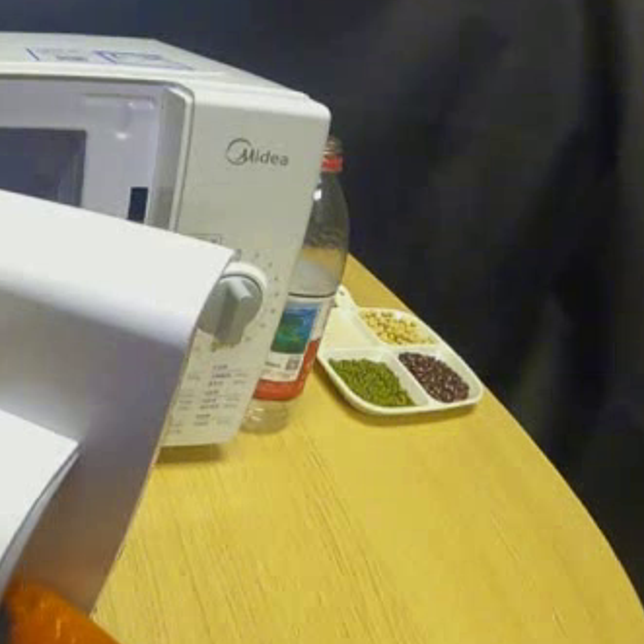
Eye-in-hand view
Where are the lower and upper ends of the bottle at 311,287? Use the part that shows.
264,435 and 341,137
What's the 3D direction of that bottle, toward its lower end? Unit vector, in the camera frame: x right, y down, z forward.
[-0.25, 0.90, 0.37]
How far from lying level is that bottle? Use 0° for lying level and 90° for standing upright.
82°
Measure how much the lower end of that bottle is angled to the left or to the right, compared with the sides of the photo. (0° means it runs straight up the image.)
14° left
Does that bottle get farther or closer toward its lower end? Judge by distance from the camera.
farther
